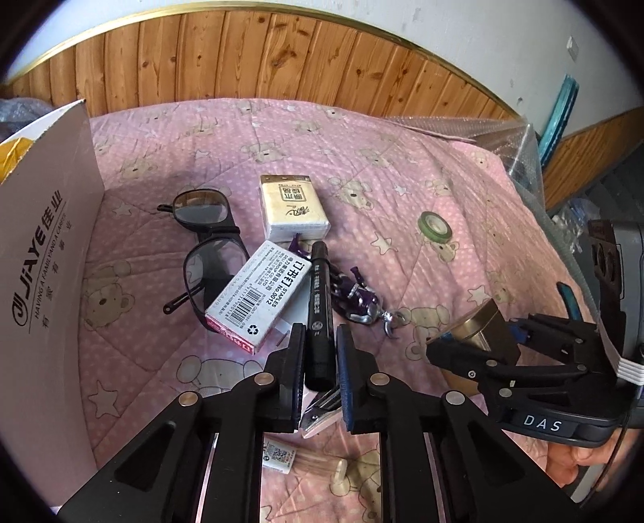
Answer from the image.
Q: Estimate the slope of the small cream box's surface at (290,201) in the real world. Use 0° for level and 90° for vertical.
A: 1°
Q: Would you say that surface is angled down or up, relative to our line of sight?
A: Up
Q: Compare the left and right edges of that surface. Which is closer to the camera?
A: The left edge
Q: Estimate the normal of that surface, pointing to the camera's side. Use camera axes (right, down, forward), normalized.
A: x=0.26, y=-0.57, z=-0.78
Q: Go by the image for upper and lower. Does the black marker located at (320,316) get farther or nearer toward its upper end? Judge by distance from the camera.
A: Farther
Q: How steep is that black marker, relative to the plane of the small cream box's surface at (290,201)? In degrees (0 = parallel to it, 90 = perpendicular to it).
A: 22°
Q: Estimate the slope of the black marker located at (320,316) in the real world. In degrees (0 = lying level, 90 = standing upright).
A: 21°
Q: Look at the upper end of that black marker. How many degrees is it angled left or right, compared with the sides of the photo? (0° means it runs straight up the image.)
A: 1° right
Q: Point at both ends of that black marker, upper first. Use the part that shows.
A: (321,241) and (319,391)
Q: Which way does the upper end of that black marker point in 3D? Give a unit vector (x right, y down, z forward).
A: x=0.00, y=-0.52, z=0.86
